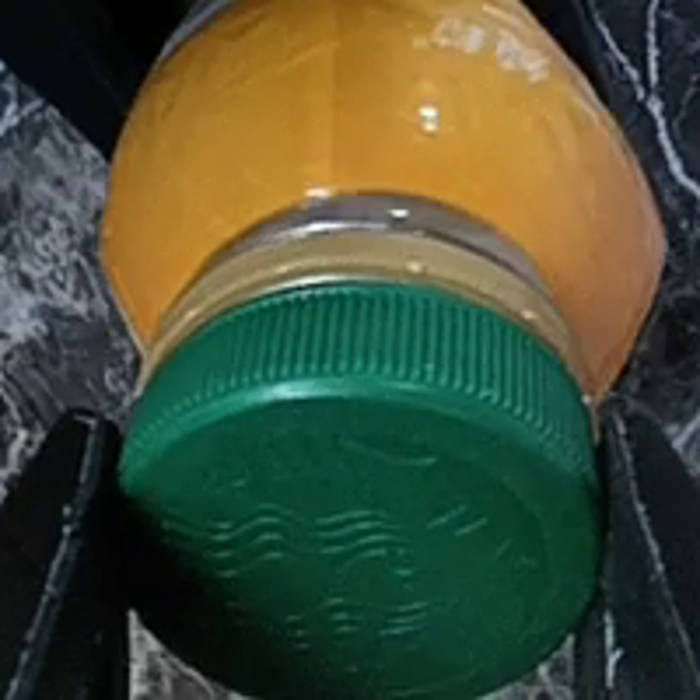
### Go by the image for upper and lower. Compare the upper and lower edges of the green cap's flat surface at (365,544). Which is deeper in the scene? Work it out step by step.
Normal (right, down, forward): (-0.09, 0.52, -0.85)
Result: the lower edge

